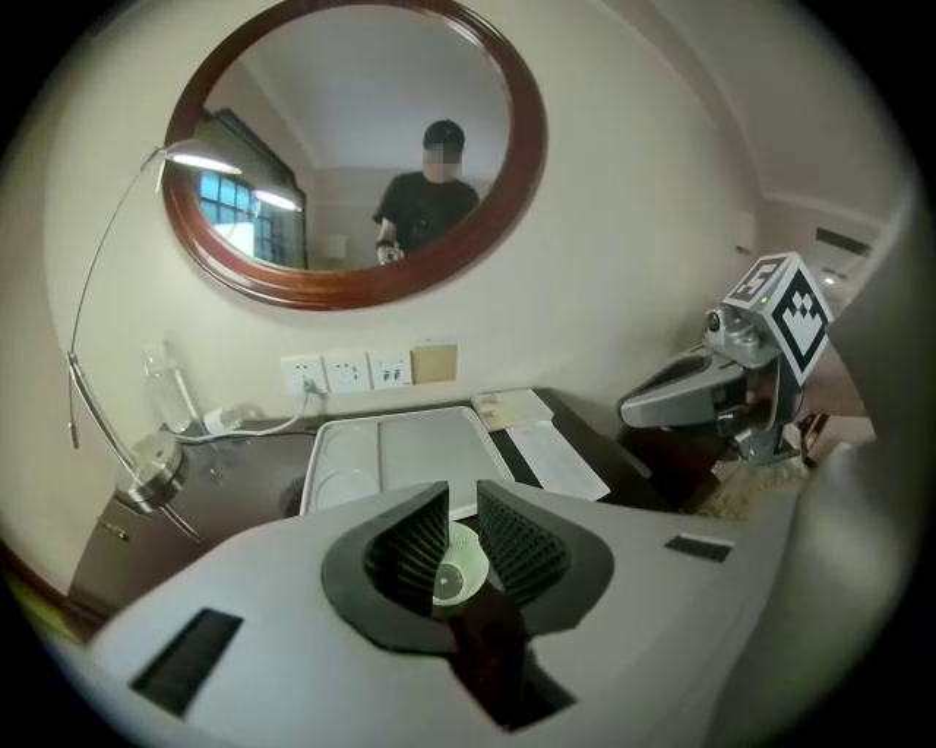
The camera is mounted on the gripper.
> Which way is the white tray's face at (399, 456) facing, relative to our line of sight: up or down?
up
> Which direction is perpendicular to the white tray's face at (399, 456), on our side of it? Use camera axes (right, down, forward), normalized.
(0.13, -0.87, -0.47)
